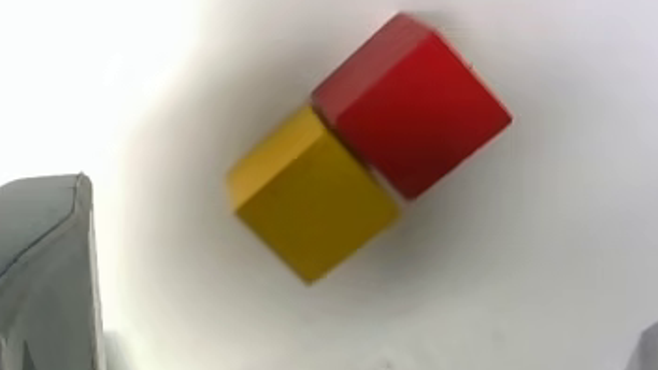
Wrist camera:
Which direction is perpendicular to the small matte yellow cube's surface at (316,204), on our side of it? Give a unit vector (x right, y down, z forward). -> x=0.18, y=0.33, z=-0.93
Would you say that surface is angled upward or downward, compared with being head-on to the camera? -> downward
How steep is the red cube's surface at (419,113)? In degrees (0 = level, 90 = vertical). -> 0°
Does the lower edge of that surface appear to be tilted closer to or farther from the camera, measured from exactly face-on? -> farther from the camera
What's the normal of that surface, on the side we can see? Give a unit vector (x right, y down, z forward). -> x=0.19, y=0.34, z=-0.92
